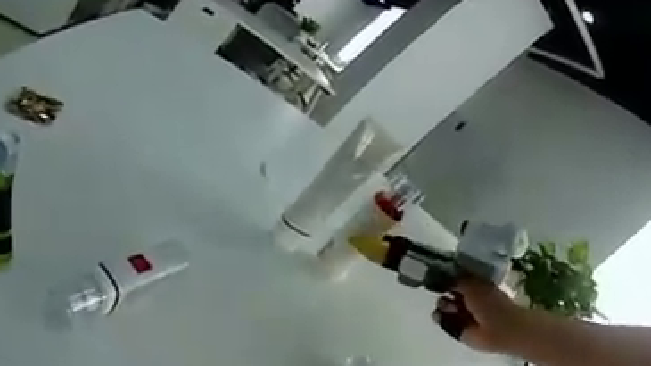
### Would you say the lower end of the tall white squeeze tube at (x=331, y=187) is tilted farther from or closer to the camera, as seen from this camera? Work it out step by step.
Ends: lower (x=280, y=244); upper (x=383, y=131)
Axis, upper to lower (right, down, forward): [-0.64, 0.72, 0.25]
Result: farther

